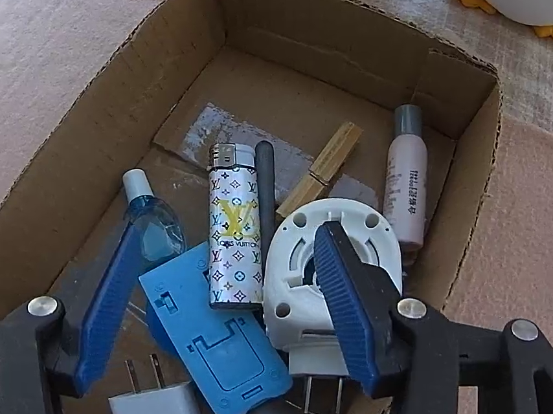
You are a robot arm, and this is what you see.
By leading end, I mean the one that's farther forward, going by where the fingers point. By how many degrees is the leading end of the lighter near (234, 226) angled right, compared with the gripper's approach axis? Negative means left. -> 0
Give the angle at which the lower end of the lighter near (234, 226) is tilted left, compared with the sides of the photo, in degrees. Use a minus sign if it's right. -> -1
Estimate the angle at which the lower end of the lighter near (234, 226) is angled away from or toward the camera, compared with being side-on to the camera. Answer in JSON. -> {"direction": "toward", "degrees": 27}
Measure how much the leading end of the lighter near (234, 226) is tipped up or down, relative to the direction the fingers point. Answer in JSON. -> {"direction": "up", "degrees": 35}
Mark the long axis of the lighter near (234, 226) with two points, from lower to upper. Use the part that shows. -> (235, 311) and (232, 142)
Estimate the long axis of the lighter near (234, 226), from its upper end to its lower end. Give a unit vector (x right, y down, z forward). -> (0.08, 0.88, -0.48)
